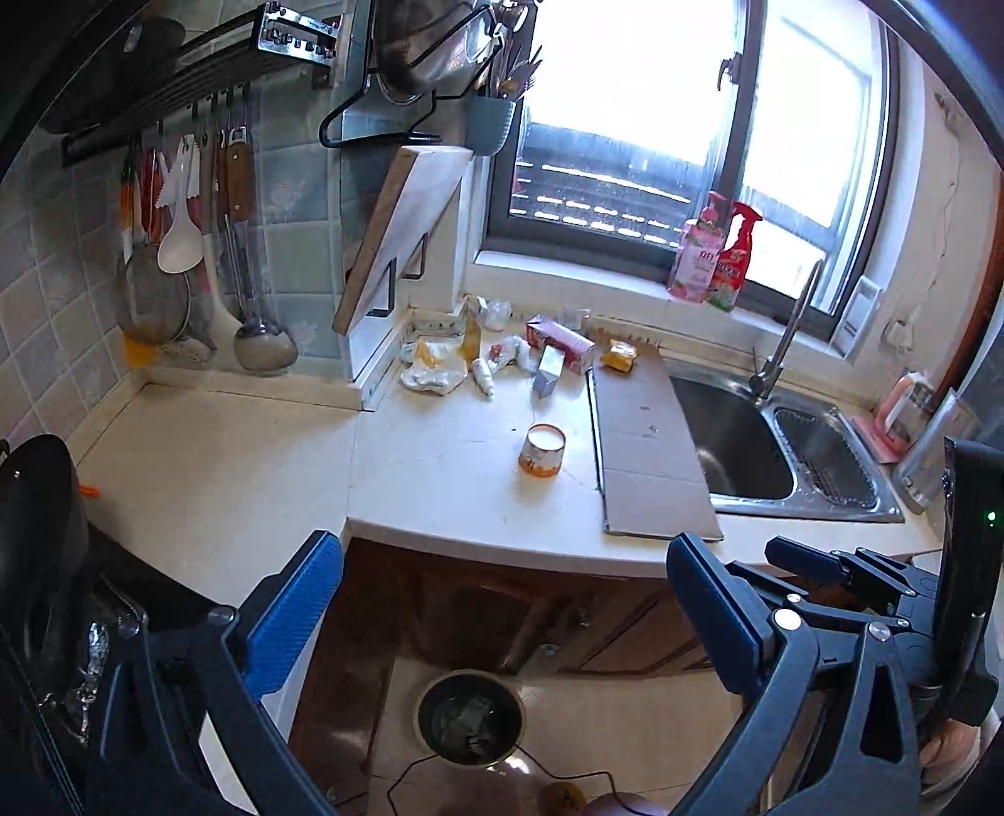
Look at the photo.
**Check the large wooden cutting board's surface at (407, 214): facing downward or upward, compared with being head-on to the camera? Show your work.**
Normal (right, down, forward): x=0.88, y=0.43, z=0.21
Result: down

